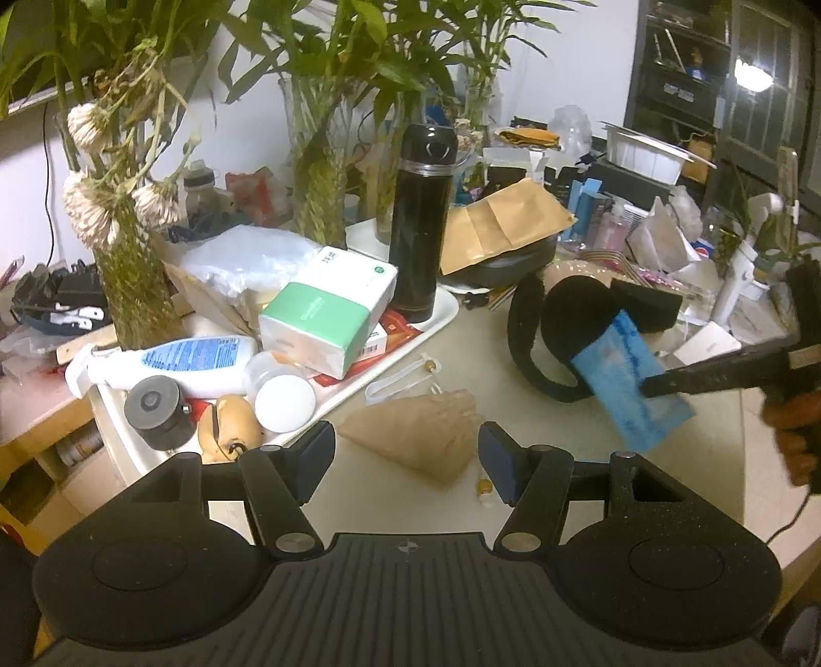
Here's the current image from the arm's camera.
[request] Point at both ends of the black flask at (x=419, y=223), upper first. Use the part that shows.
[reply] (x=429, y=124) and (x=409, y=323)
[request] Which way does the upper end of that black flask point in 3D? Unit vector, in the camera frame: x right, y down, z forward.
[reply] [0.09, -0.82, -0.57]
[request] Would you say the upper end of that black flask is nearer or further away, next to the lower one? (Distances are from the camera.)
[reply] nearer
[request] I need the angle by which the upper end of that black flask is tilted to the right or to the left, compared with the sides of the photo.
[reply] to the right by 6 degrees
